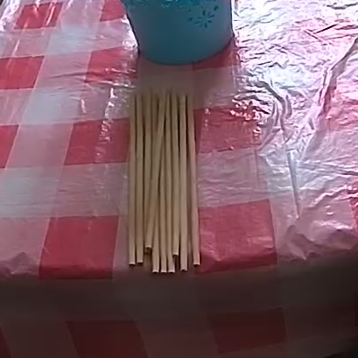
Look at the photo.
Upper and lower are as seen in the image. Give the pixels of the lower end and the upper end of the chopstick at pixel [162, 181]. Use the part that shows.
[162, 272] and [163, 90]

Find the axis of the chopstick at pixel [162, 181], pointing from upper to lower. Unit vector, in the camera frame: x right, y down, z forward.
(0.02, 0.73, -0.68)

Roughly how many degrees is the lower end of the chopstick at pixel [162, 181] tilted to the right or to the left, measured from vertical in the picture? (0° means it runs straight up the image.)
0°.

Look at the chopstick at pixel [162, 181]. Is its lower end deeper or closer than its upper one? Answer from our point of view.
Closer.

